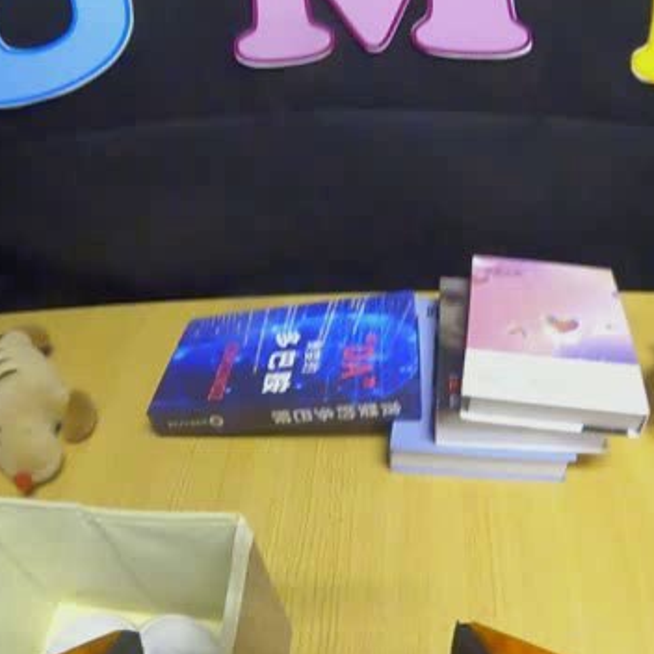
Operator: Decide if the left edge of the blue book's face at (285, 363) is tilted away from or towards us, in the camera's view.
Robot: Away from us.
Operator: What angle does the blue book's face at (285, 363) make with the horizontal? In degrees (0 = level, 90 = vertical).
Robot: 7 degrees.
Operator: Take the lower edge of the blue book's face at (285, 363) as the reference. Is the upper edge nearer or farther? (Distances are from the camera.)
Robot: Farther.
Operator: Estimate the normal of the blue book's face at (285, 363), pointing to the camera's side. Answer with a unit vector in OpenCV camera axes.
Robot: x=-0.20, y=-0.80, z=-0.56
